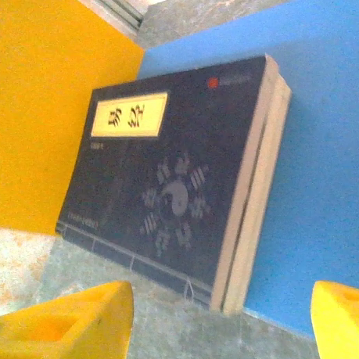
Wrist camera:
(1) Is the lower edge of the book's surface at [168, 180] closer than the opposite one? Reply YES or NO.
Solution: YES
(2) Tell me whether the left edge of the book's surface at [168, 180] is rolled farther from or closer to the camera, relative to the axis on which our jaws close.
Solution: Farther.
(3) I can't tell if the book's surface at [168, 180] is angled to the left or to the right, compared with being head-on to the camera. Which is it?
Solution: Left.
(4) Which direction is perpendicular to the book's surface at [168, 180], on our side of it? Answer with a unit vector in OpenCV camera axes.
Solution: [-0.71, -0.25, -0.66]
